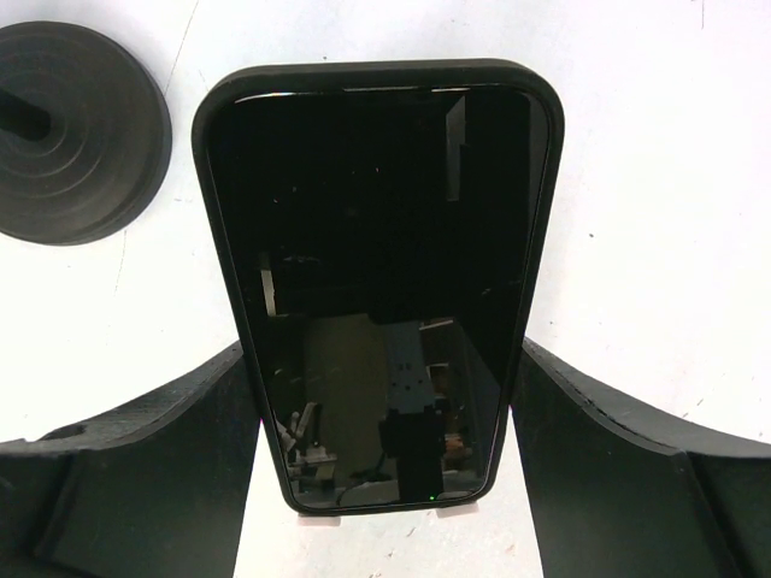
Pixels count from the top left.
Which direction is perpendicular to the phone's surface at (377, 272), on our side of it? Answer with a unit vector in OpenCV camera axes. (0.06, 0.54, -0.84)
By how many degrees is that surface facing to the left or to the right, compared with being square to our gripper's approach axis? 5 degrees right
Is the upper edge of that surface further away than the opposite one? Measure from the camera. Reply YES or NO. NO
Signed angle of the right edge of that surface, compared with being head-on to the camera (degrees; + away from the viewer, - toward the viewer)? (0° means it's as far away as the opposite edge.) 3
